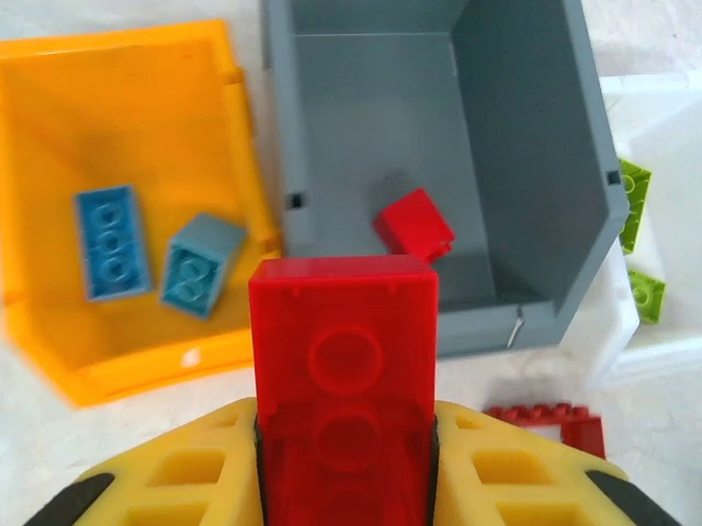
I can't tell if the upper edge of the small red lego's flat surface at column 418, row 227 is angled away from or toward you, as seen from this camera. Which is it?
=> Away
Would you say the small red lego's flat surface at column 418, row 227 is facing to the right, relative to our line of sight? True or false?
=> True
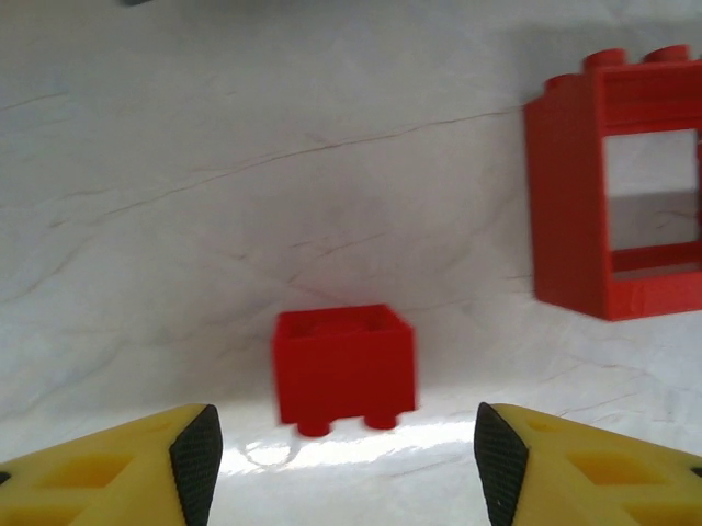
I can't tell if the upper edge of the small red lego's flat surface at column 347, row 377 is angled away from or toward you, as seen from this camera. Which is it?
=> Toward
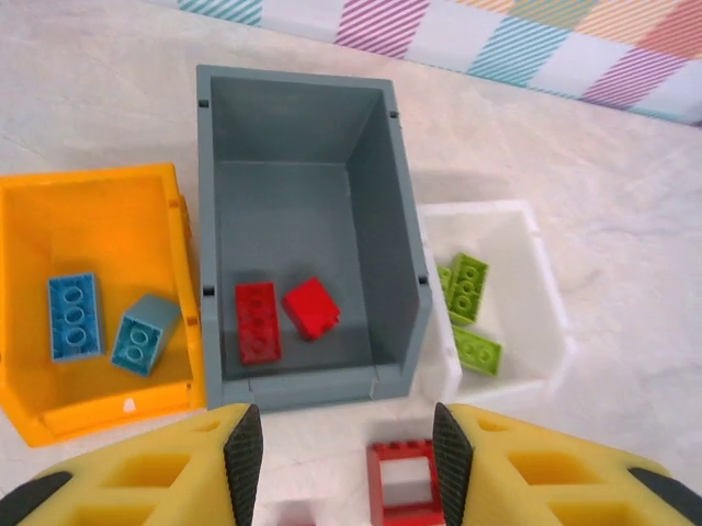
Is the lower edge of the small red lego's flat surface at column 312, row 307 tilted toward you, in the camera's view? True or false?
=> True
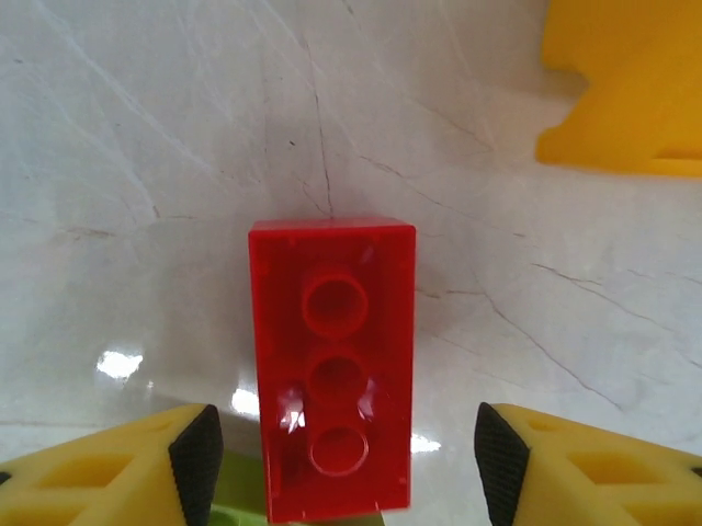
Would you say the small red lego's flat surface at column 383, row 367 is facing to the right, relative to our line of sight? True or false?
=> True
